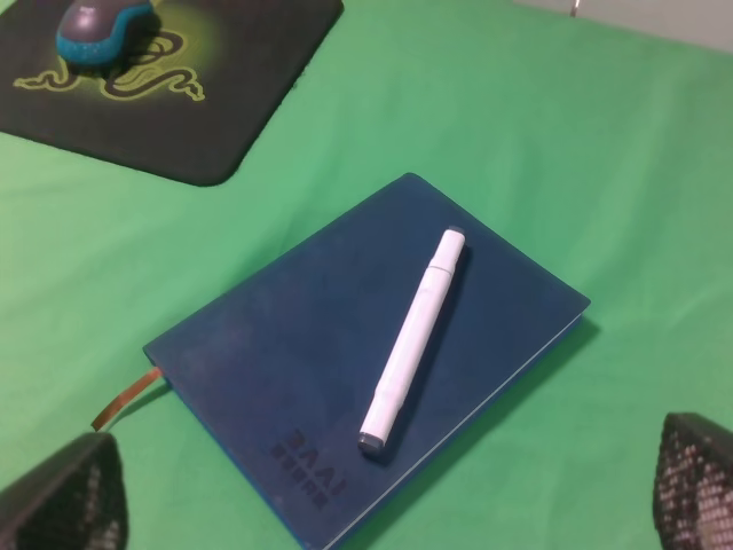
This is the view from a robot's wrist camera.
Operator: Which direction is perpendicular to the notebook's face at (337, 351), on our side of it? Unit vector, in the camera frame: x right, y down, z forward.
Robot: [-0.01, -0.60, -0.80]
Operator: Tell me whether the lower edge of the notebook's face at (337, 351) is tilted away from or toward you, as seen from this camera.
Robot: Toward me
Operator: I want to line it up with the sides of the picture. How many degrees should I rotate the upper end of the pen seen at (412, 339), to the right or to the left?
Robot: Turn it 23 degrees to the left
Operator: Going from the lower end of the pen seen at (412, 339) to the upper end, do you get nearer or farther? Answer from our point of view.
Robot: Farther
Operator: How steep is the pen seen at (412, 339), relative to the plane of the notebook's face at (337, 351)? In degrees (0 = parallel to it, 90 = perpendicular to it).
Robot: 2 degrees
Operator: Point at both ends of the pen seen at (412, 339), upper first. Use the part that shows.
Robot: (458, 228) and (364, 453)
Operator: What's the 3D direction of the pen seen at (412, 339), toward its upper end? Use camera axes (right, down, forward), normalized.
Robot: [0.37, -0.76, 0.54]
